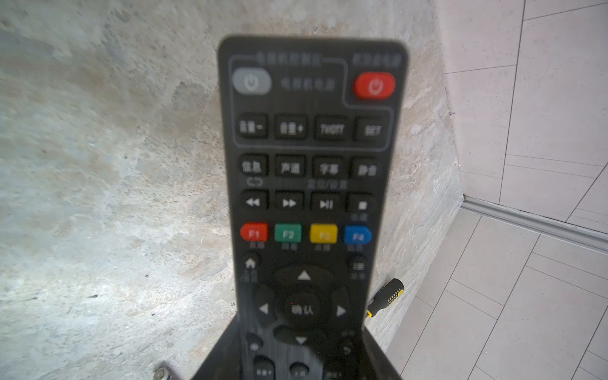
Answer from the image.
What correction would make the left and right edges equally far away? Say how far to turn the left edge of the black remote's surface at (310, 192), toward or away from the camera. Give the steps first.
Normal (right, down, forward): [0.06, 0.25, -0.97]
Result: turn it away from the camera by 5 degrees
